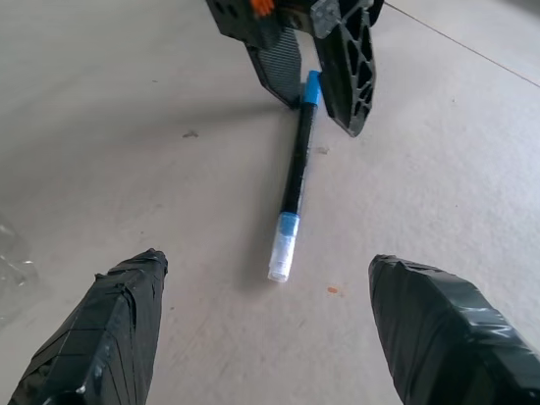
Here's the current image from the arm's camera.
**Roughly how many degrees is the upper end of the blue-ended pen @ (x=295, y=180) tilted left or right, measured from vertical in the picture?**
10 degrees right

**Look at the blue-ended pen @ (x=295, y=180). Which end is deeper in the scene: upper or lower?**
Upper

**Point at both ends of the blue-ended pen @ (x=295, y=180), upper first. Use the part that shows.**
(x=314, y=70) and (x=277, y=281)

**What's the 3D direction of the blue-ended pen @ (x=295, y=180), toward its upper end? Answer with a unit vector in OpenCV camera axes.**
[0.16, -0.79, 0.59]

